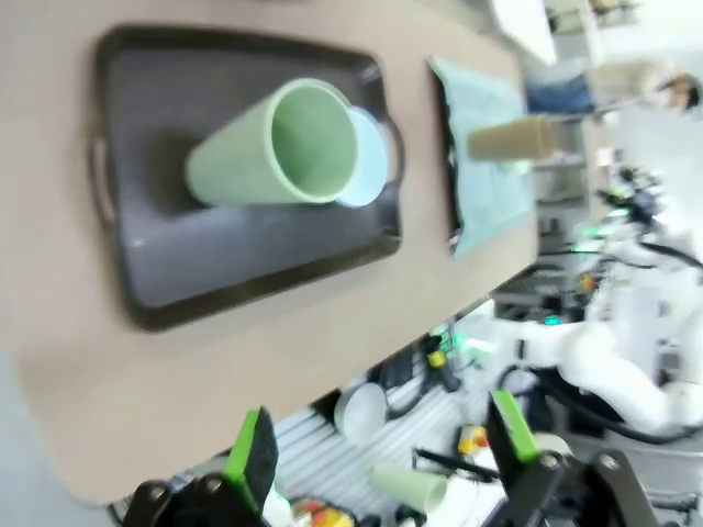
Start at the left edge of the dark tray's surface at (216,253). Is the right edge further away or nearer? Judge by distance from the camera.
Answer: further away
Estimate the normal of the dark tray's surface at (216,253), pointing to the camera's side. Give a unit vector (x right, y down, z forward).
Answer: x=0.71, y=0.05, z=-0.70
